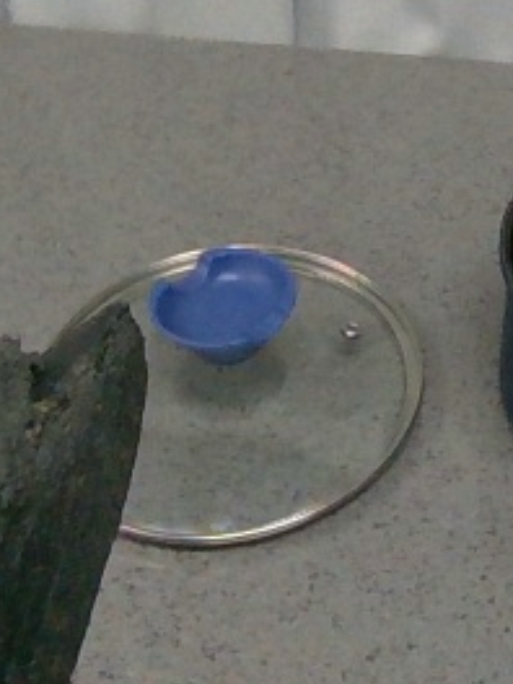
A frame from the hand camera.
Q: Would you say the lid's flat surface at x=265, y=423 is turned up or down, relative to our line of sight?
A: Up.
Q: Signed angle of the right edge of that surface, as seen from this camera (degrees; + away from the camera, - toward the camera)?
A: -6
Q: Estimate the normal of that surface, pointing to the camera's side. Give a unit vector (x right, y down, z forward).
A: x=-0.08, y=-0.72, z=-0.69
